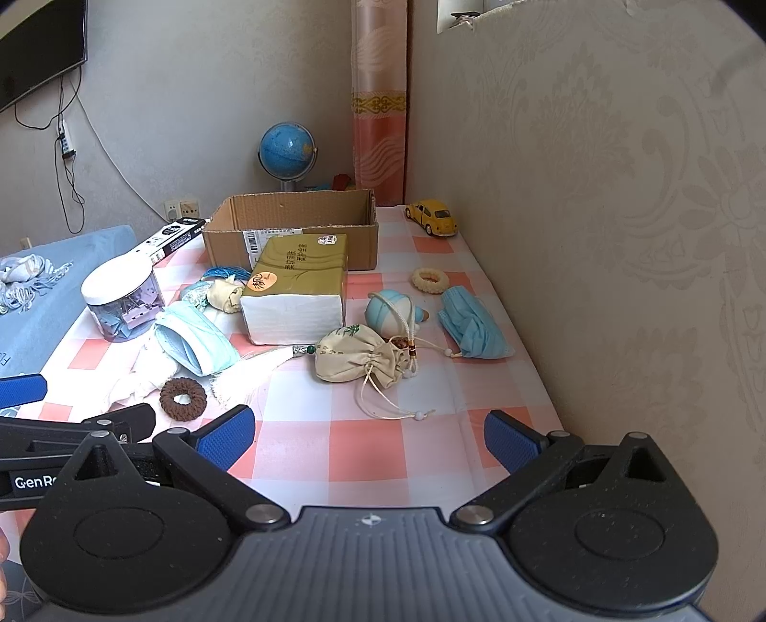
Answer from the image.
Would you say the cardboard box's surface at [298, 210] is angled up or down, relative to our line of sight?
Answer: Down
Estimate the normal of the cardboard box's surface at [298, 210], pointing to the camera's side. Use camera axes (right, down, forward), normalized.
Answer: x=0.06, y=0.55, z=-0.83
